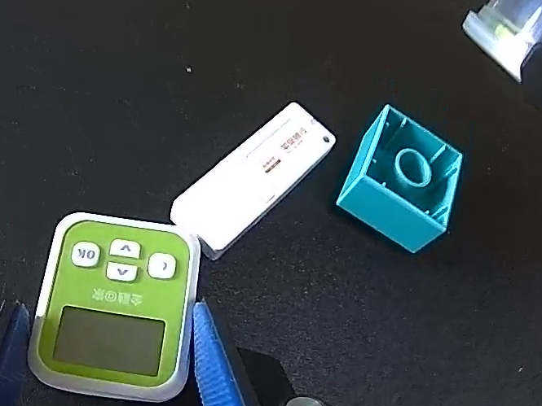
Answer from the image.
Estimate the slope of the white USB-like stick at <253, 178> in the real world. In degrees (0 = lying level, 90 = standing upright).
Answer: 1 degree
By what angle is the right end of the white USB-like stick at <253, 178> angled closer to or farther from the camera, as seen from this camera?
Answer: Farther by 31 degrees
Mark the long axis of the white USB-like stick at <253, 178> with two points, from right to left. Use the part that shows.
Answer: <316, 116> and <188, 239>
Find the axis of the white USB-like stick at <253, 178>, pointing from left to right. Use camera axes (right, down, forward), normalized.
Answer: [0.62, -0.61, 0.49]
